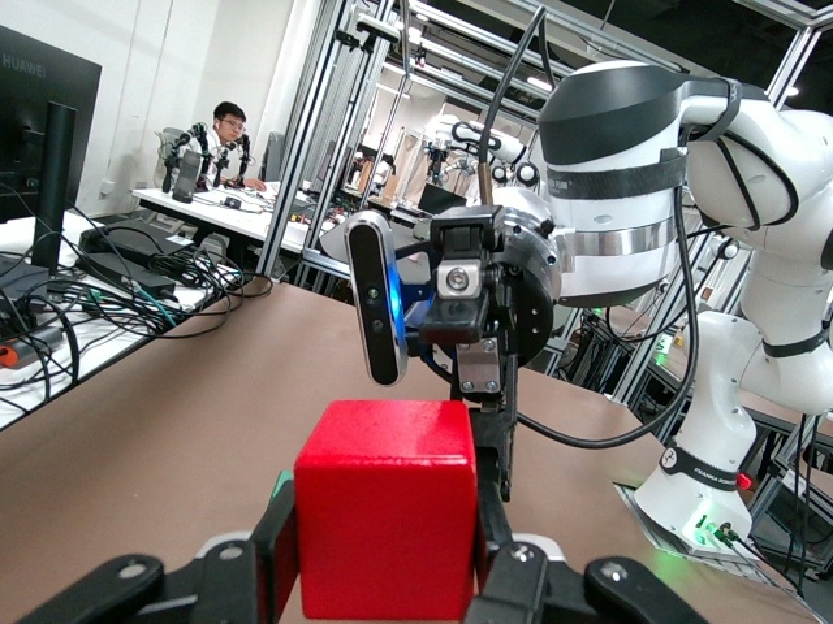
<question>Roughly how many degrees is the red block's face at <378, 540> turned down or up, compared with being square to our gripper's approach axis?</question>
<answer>5° down</answer>
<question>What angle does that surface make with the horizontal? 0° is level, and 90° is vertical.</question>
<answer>85°</answer>
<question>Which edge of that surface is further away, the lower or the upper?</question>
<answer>lower</answer>
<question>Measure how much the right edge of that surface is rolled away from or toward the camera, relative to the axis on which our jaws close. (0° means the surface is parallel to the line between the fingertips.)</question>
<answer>0°</answer>
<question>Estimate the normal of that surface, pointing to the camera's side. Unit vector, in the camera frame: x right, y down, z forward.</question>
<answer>(0.00, 0.16, -0.99)</answer>
